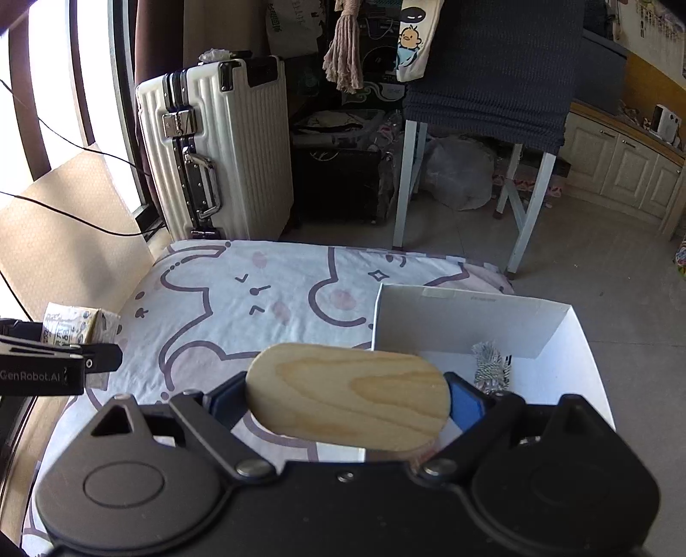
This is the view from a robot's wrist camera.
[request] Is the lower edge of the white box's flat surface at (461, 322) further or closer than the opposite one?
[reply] further
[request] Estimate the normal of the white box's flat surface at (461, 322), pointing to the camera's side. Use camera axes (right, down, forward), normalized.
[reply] x=-0.12, y=0.62, z=-0.78
